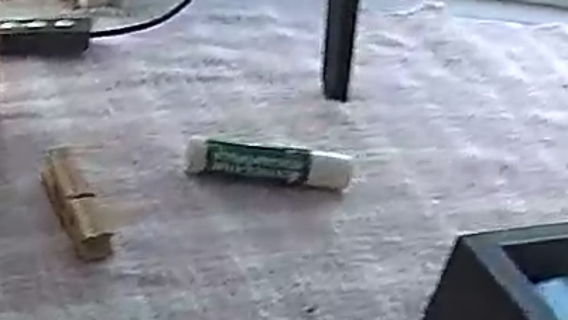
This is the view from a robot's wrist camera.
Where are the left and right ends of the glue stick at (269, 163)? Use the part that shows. (185, 153) and (353, 176)
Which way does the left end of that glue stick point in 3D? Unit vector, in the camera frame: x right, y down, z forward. x=-0.98, y=-0.15, z=-0.17
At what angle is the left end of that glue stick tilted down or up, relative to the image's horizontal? 8° up
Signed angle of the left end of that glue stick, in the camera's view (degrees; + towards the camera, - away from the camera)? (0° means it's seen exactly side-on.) 9
